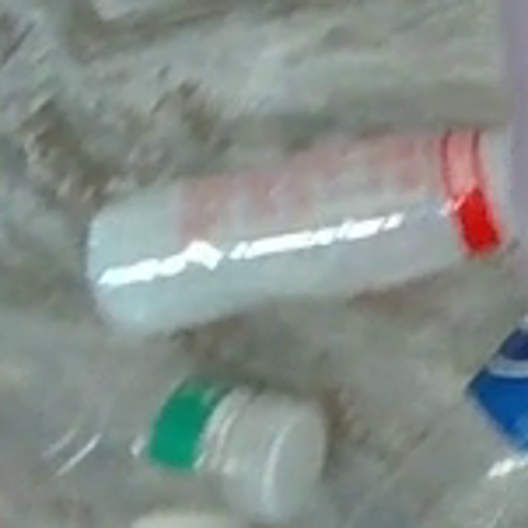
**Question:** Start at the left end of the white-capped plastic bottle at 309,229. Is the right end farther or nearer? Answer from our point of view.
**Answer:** nearer

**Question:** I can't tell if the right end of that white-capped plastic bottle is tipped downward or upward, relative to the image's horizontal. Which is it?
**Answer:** upward

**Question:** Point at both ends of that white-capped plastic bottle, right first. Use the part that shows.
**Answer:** 516,184 and 87,277

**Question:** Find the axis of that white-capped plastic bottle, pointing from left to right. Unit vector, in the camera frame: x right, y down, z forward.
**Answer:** [0.94, -0.19, -0.27]

